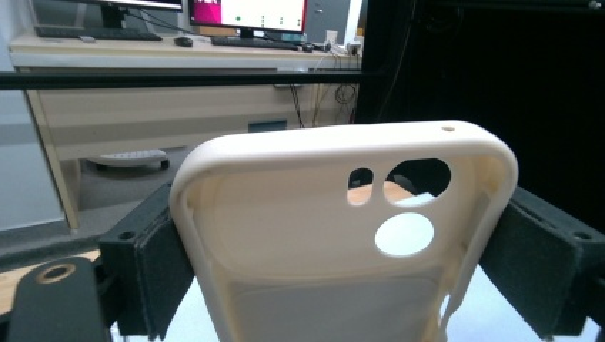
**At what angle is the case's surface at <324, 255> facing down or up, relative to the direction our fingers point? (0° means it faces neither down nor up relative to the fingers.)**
9° down

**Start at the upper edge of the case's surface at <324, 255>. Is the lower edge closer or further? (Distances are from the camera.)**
further

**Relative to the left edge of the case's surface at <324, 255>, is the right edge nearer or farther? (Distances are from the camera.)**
farther

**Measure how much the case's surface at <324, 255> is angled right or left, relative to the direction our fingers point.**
5° right

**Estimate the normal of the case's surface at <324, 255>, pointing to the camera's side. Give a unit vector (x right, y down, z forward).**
(0.09, 0.44, -0.89)

